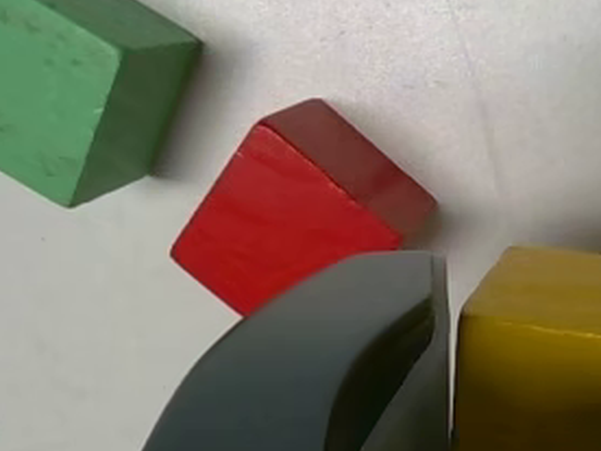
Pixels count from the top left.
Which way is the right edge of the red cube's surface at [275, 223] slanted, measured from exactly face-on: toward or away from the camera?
toward
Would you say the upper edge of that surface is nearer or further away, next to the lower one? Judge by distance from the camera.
nearer
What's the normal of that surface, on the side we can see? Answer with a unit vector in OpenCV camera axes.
x=-0.31, y=0.26, z=-0.91
